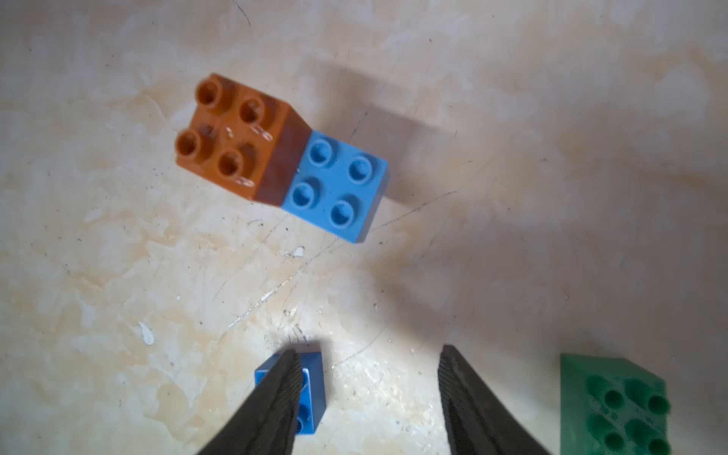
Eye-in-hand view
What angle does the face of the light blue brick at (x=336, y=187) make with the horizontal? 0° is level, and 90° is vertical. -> 3 degrees
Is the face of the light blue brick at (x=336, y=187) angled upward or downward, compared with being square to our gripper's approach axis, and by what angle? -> Up by 31 degrees
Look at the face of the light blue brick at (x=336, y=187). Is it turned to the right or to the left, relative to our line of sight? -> Left
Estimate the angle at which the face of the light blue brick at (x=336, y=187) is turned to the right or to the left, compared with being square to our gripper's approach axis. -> Left by 6 degrees
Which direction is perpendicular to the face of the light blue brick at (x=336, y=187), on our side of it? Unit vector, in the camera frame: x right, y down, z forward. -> (-0.10, -0.06, -0.99)
